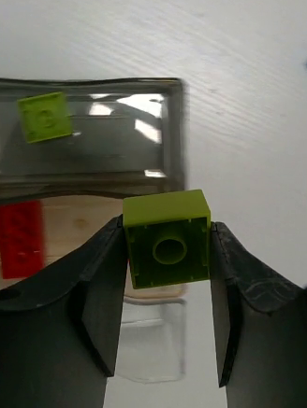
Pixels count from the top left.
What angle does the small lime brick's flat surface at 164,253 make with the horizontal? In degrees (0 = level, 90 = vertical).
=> 10 degrees
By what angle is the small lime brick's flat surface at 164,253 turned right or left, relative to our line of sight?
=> right by 4 degrees
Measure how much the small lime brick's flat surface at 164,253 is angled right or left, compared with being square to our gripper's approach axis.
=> right by 7 degrees
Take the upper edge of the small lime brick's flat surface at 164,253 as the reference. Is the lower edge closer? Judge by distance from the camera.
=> no
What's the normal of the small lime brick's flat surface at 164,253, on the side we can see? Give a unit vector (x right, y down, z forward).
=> [0.03, 0.44, -0.90]
